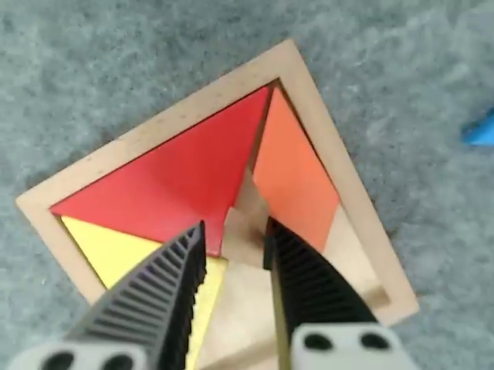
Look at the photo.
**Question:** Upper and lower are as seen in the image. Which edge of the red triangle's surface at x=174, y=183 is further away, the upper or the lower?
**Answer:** Lower

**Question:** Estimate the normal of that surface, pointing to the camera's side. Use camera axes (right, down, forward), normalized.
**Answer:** (-0.01, 0.23, -0.97)

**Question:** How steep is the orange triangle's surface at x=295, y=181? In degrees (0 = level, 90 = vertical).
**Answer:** 2°

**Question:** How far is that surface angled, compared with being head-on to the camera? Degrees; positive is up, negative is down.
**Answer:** -13

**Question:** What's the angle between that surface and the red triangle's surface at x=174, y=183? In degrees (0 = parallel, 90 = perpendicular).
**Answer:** 2°

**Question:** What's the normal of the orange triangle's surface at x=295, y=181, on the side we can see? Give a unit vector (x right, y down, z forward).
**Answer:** (0.03, 0.24, -0.97)

